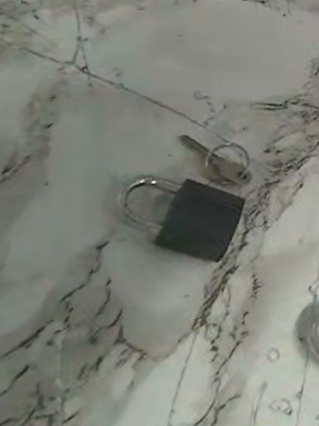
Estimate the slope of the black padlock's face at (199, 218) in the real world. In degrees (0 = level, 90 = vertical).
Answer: 7 degrees
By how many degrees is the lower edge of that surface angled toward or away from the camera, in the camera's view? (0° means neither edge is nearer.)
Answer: Toward the camera by 30 degrees
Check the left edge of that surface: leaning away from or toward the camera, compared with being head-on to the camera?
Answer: Toward the camera
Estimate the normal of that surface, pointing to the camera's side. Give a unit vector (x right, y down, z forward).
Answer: x=0.20, y=-0.50, z=-0.84
